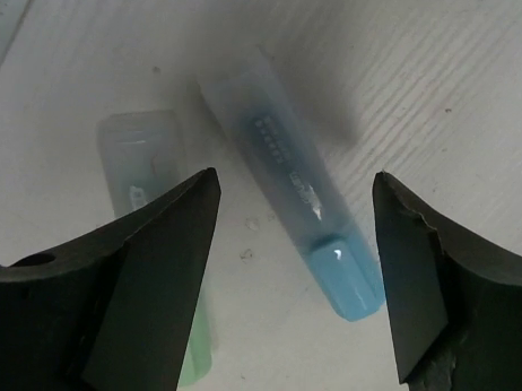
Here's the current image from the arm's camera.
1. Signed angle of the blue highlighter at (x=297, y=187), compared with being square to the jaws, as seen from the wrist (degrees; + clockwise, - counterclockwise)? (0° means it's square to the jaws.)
-30
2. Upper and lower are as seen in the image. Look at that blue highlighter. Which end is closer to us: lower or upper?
upper
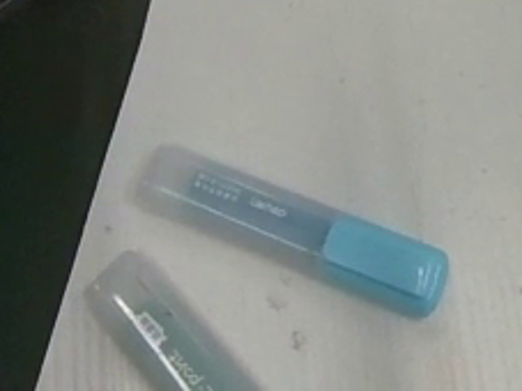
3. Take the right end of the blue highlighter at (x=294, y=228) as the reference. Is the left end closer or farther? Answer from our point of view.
farther
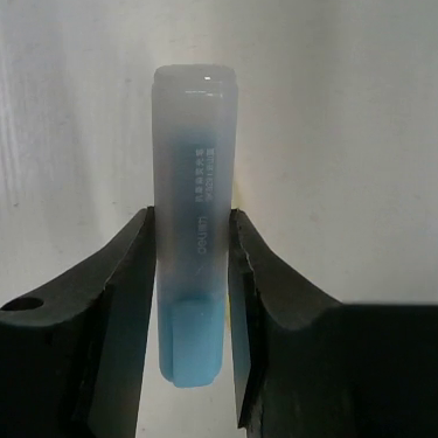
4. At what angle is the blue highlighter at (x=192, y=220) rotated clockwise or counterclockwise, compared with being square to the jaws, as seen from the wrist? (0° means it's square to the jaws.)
1° clockwise
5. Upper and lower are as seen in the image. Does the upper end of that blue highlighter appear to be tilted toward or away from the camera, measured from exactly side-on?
toward
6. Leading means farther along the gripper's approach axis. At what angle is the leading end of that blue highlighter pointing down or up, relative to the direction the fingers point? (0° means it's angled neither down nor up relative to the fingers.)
54° up
